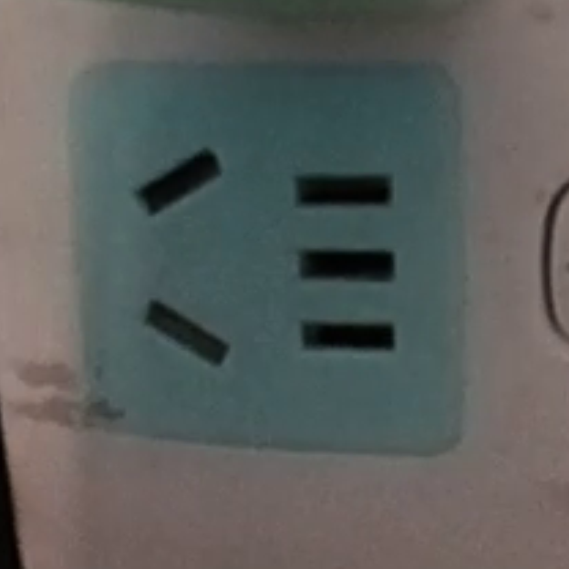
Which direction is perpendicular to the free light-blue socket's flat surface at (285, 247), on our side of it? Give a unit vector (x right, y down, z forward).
(-0.19, 0.28, -0.94)
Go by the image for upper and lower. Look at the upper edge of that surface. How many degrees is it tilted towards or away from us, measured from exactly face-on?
14° towards us
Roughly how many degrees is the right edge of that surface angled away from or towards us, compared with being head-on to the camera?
12° towards us
